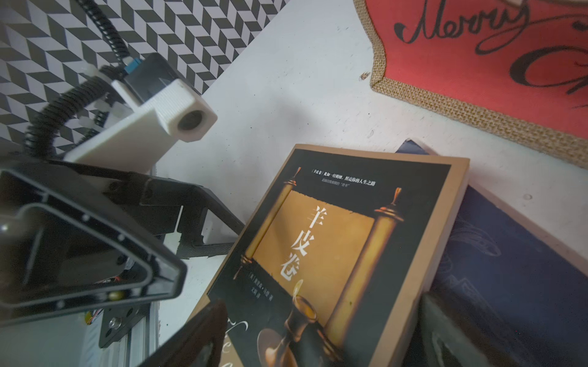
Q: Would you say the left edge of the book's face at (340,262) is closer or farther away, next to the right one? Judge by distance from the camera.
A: farther away
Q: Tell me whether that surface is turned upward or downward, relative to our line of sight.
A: upward
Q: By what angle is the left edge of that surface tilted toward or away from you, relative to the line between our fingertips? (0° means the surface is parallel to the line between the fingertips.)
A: 33 degrees away from me
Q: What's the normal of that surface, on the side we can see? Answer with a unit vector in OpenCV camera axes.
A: [-0.58, -0.57, -0.58]
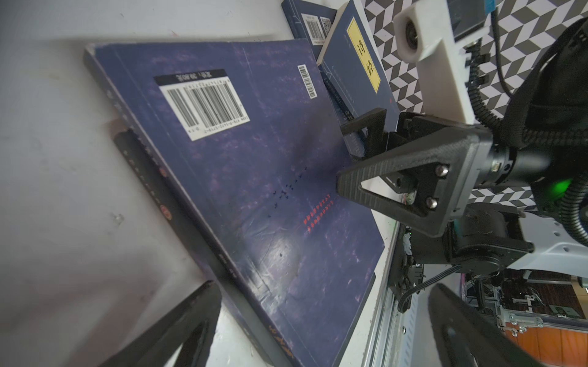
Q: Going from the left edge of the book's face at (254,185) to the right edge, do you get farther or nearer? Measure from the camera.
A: farther
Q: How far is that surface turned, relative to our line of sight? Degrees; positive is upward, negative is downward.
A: 13
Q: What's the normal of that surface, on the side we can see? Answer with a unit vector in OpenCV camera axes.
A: [0.67, -0.20, -0.71]
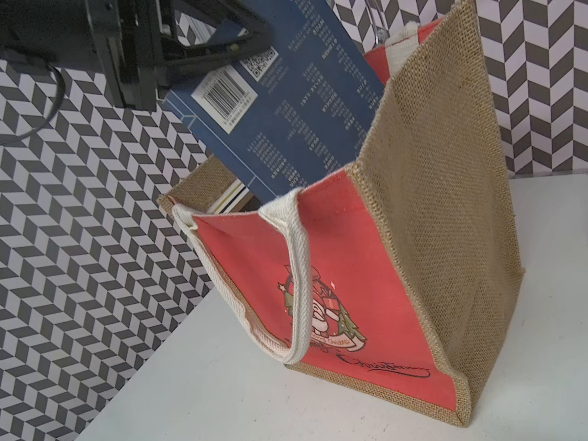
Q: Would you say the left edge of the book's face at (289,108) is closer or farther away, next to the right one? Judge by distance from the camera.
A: closer
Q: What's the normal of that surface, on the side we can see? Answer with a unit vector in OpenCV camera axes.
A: [0.41, -0.08, -0.91]
